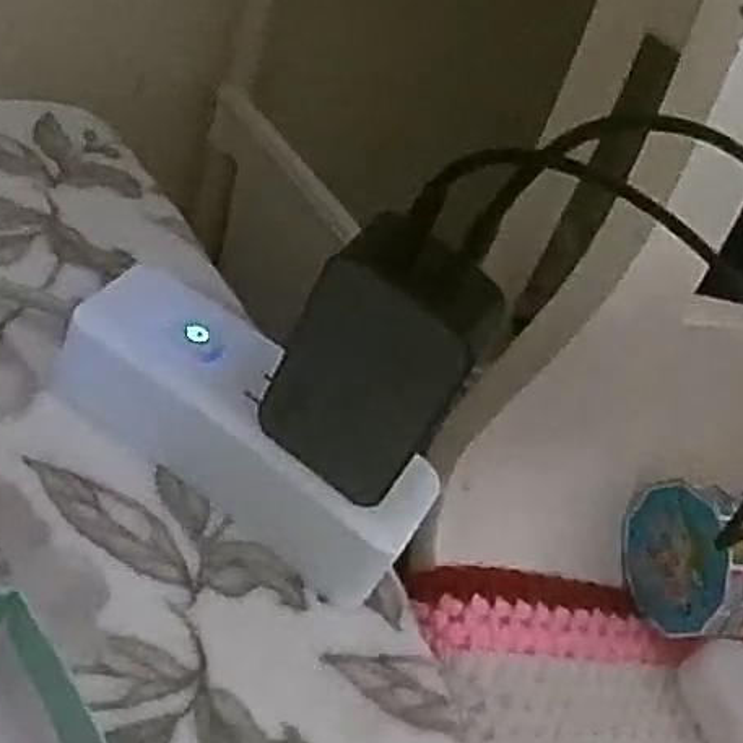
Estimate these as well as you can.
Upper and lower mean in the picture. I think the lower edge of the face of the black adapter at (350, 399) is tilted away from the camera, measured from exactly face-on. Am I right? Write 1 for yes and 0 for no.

1

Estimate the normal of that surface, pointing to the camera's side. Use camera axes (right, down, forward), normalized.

[-0.34, 0.47, -0.81]

